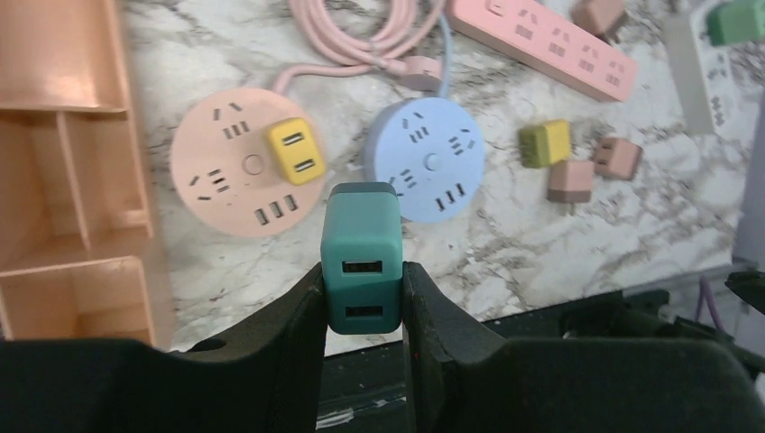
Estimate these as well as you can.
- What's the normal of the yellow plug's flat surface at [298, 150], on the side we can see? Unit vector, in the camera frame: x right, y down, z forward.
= [0.43, 0.19, -0.88]
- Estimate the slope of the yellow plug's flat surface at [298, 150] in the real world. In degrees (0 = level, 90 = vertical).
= 3°
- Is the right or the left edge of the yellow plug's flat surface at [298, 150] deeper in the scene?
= right
